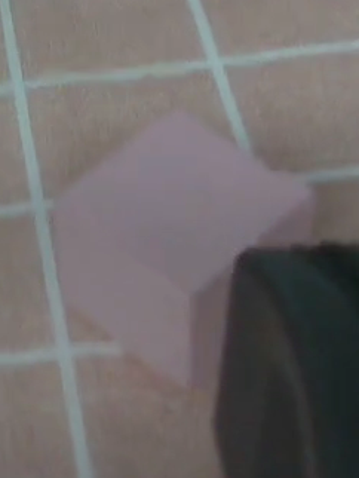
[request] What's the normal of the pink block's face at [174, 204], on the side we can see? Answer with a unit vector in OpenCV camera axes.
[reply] [0.03, -0.63, -0.78]
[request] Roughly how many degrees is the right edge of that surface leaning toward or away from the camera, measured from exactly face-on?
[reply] away by 2 deg
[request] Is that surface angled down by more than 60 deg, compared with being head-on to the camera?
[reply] nope
